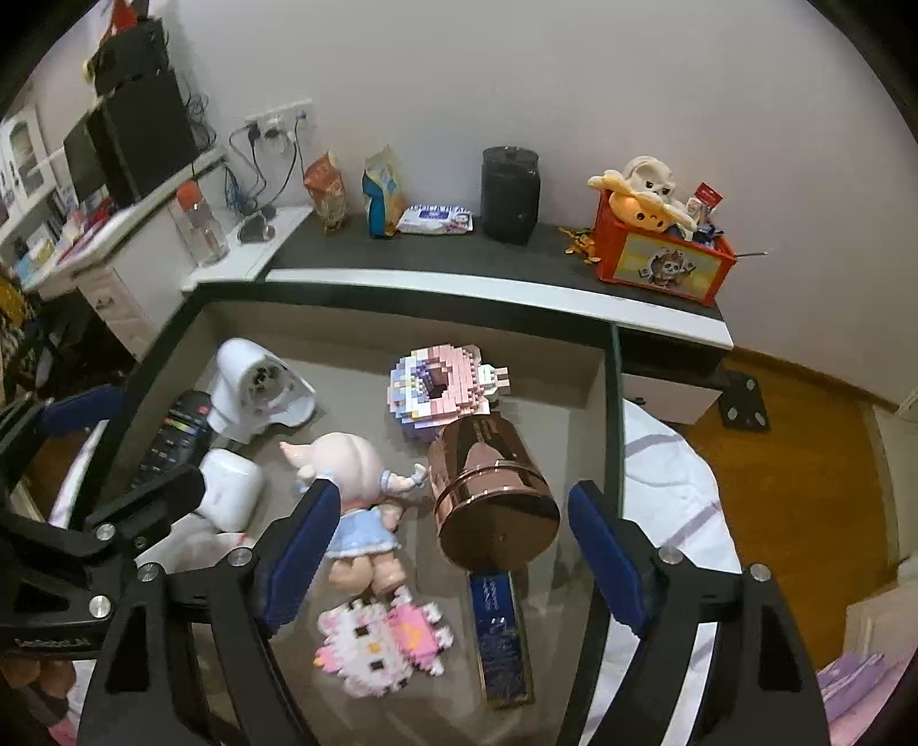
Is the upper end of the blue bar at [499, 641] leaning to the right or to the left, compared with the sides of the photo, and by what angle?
10° left.
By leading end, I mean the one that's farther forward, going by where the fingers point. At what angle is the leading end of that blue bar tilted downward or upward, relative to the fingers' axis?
44° up.
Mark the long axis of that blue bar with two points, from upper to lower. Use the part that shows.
[488, 572] and [511, 708]
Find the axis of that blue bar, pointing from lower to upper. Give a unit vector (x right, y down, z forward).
[-0.15, -0.82, 0.55]
